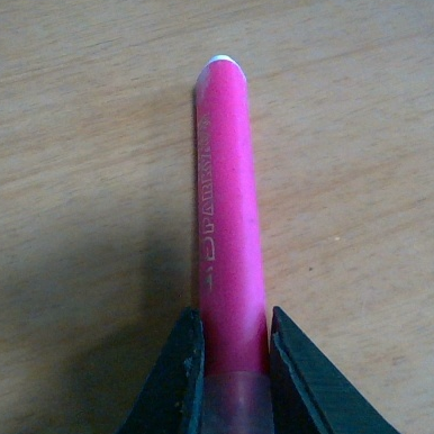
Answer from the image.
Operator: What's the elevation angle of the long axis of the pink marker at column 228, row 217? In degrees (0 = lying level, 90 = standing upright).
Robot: 2°.
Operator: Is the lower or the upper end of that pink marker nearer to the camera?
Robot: Lower.
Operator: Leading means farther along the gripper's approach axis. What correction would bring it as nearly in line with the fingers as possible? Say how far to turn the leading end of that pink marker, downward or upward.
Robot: Turn it down by 29°.
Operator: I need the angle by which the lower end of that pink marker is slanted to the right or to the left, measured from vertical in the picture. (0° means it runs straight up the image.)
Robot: Right by 3°.
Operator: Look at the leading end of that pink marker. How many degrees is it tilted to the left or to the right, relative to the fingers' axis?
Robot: 0°.
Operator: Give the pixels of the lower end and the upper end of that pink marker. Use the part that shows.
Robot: column 235, row 374 and column 220, row 55
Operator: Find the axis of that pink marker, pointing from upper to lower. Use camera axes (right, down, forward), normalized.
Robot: (0.03, 0.82, -0.57)
